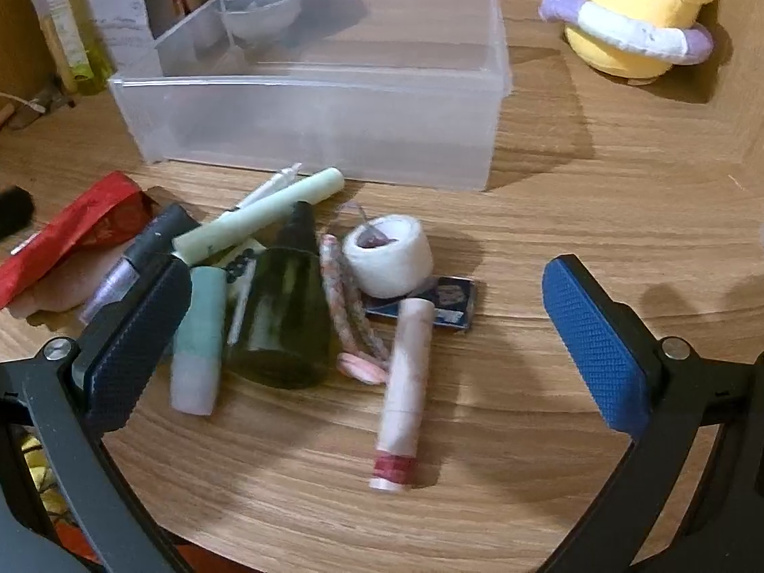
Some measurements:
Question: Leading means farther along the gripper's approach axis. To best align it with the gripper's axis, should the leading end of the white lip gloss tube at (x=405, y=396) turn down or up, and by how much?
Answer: Turn it down by 30°

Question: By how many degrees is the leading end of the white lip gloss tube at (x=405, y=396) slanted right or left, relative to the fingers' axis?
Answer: Right by 11°

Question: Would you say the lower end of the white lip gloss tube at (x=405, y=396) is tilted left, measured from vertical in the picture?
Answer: Yes

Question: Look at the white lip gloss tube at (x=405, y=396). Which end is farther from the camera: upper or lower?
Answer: Upper

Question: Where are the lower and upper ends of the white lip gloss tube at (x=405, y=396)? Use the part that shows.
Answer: (x=389, y=491) and (x=418, y=298)

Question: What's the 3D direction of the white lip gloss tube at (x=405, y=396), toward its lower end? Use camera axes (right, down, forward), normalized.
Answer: x=-0.15, y=0.89, z=-0.43

